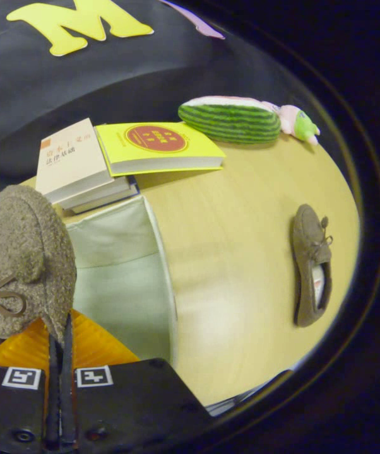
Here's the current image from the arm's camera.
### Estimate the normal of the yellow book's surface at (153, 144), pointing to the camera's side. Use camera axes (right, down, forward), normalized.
x=0.31, y=-0.55, z=-0.77

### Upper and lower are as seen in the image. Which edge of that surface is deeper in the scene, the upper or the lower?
upper

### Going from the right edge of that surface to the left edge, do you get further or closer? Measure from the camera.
closer

